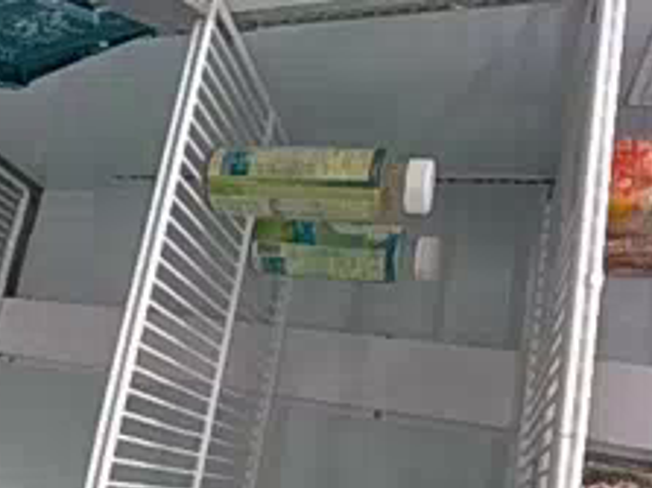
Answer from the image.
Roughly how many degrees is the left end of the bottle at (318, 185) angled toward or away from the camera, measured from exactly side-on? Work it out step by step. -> Ends: left (208, 181); right (433, 190)
Axis, right to left (right, down, forward): x=-0.98, y=-0.08, z=0.20
Result: away from the camera by 13 deg
